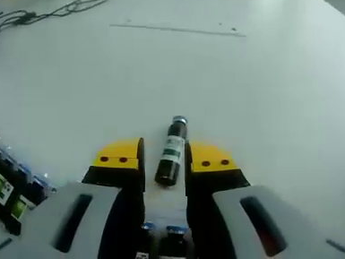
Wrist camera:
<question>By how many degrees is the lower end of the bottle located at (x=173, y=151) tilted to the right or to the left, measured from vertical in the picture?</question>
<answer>Left by 14°.</answer>
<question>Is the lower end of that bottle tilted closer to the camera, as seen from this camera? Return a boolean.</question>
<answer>True</answer>
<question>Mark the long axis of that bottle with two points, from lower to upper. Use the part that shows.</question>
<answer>(x=164, y=185) and (x=181, y=116)</answer>
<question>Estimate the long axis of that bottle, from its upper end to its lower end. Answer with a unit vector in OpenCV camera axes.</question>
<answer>x=-0.21, y=0.81, z=-0.54</answer>
